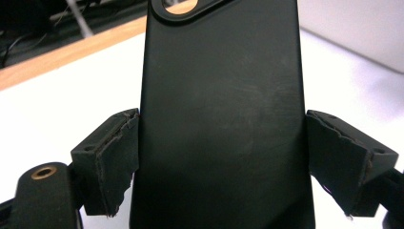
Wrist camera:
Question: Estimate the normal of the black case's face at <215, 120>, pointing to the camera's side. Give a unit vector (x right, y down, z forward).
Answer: x=-0.08, y=-0.15, z=-0.99

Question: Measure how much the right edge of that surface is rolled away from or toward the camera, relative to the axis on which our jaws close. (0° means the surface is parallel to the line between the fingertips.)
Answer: Toward the camera by 5 degrees.

